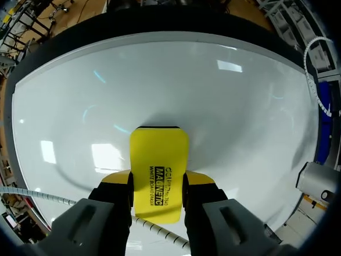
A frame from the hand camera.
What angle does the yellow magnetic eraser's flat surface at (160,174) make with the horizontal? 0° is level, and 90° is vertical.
4°
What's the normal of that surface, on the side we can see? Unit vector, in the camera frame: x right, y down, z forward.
(0.08, 0.03, -1.00)
